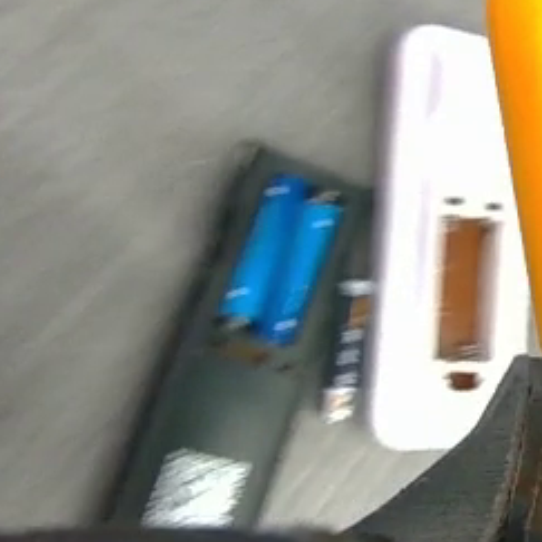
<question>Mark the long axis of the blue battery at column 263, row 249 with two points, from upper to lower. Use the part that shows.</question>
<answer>column 292, row 175 and column 235, row 325</answer>
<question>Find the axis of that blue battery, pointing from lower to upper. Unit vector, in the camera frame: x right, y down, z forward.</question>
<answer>x=0.32, y=-0.93, z=0.15</answer>
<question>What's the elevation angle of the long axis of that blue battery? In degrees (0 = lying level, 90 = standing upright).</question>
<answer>3 degrees</answer>
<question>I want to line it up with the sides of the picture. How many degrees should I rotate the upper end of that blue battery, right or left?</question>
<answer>turn it 21 degrees left</answer>
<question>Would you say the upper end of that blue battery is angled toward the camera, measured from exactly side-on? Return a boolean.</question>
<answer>false</answer>
